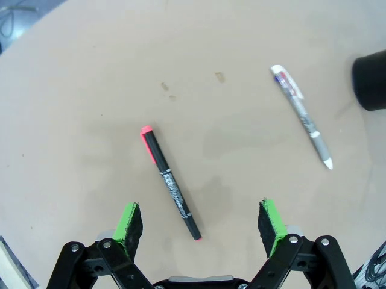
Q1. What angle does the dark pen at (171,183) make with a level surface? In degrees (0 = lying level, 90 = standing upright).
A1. 1°

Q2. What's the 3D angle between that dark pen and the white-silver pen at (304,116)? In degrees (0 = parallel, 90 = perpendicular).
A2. 10°

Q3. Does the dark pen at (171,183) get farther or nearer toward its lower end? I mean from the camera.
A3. Farther

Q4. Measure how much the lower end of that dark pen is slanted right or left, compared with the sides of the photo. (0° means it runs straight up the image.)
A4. 26° right

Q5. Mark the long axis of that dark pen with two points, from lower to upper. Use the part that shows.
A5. (199,240) and (144,126)

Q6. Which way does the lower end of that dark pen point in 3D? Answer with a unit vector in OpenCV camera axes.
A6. x=0.41, y=0.91, z=0.08

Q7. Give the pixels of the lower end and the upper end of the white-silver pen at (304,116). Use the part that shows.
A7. (330,169) and (274,65)

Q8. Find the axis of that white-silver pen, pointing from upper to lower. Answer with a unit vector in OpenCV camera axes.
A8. x=0.56, y=0.82, z=0.08

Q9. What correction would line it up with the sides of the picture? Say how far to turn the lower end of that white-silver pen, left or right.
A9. Turn it 29° left

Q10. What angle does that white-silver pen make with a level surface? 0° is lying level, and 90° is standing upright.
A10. 1°

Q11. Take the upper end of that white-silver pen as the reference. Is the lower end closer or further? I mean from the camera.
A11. Further

